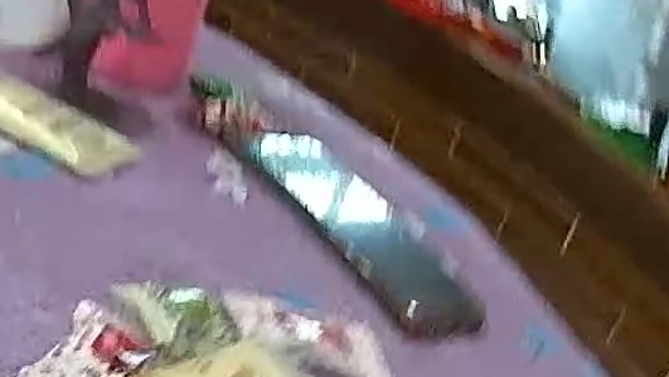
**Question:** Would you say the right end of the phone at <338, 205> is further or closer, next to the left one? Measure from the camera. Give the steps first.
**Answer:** Ends: right <469, 341>; left <192, 86>
Axis, left to right (right, down, forward): [0.66, 0.55, -0.50]
Result: closer

